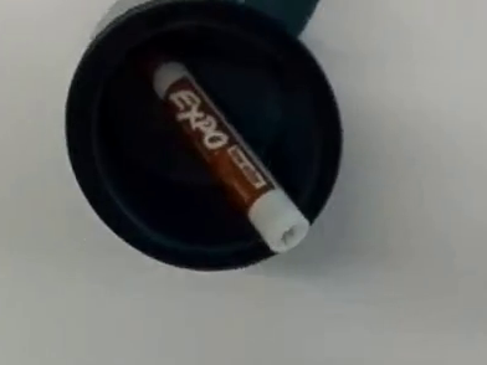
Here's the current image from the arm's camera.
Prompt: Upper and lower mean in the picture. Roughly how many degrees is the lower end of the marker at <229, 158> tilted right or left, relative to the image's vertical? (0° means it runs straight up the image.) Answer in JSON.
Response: {"direction": "right", "degrees": 37}

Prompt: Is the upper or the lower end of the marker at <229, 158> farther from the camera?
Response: upper

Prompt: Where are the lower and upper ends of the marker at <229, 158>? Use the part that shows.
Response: <295, 245> and <157, 64>

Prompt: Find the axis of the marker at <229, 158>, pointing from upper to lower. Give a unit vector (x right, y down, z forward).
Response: [0.55, 0.70, -0.46]

